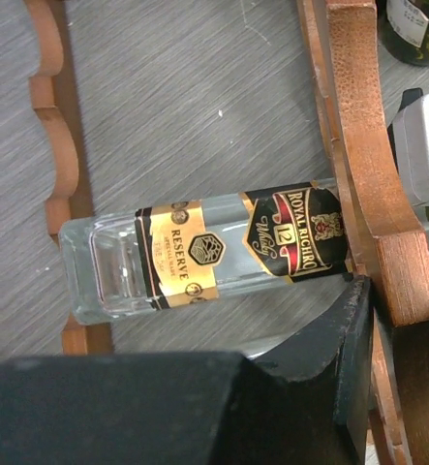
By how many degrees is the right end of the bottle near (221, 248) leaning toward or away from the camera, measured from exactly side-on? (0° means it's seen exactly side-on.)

toward by 13 degrees

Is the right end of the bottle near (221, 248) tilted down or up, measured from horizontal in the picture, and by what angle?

up by 14 degrees

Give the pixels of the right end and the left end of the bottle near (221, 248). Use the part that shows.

(343, 217) and (66, 287)

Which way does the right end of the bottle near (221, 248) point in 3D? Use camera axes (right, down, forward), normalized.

[0.94, -0.26, -0.21]

